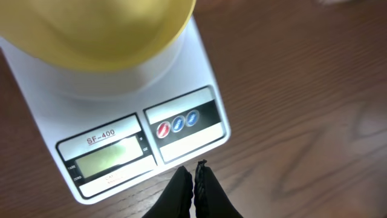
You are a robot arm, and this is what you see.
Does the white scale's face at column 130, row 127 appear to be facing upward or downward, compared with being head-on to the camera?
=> Down.
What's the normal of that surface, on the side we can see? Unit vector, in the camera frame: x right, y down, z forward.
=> (0.30, 0.10, -0.95)
